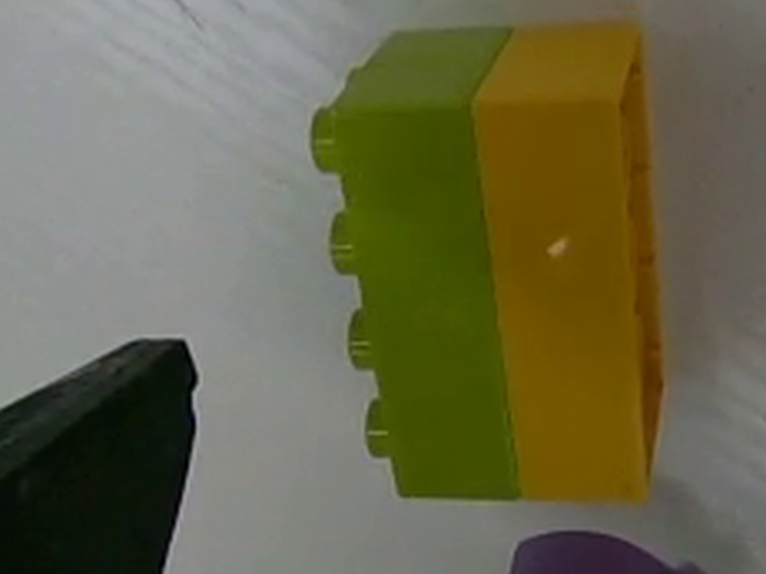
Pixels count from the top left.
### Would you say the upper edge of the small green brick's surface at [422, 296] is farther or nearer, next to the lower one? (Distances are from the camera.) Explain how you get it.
Normal (right, down, forward): x=-0.28, y=0.48, z=-0.83
Result: Nearer

